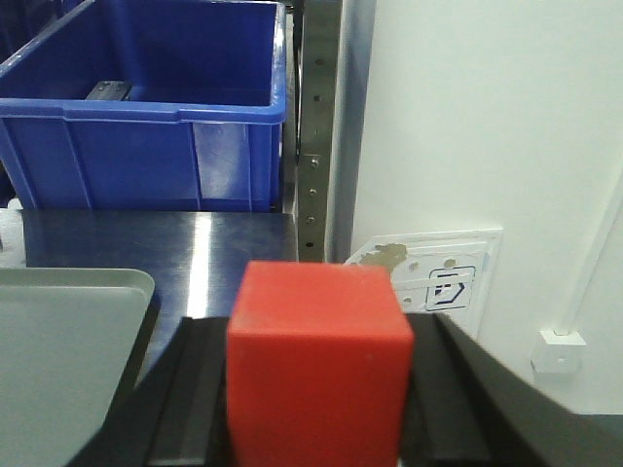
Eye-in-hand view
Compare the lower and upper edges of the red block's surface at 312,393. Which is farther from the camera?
Lower
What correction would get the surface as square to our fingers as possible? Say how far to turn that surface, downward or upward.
Turn it down by 2°
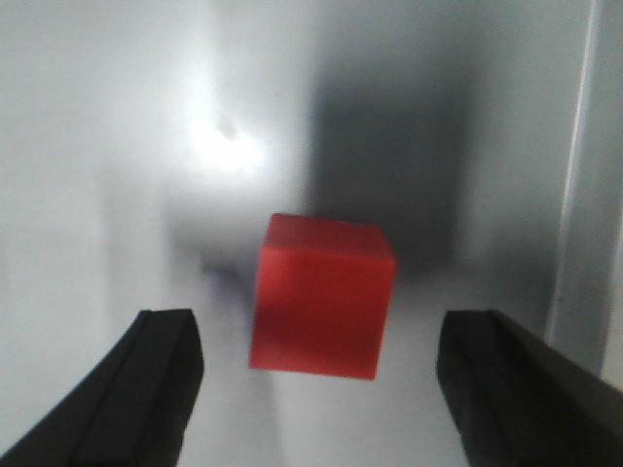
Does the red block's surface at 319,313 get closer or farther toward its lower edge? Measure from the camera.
Farther
